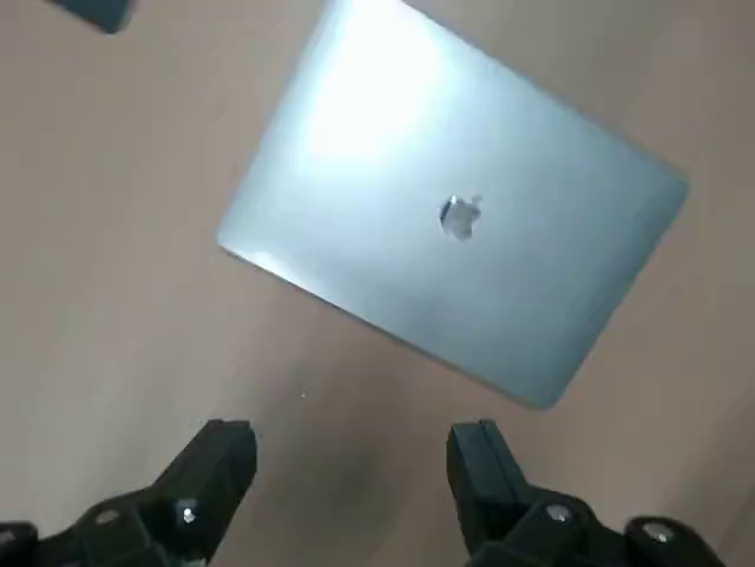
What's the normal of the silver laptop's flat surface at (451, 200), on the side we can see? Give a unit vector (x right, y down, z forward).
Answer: [0.03, 0.20, -0.98]
